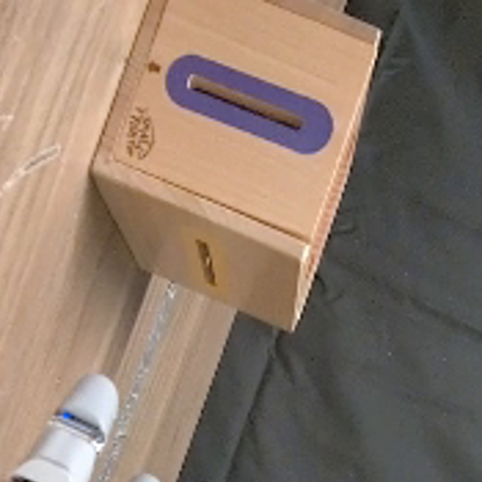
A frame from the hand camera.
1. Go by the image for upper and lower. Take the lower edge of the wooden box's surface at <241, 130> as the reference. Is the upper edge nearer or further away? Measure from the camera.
Further away.
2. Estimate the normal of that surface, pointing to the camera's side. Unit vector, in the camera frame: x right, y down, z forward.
(0.02, -0.39, -0.92)
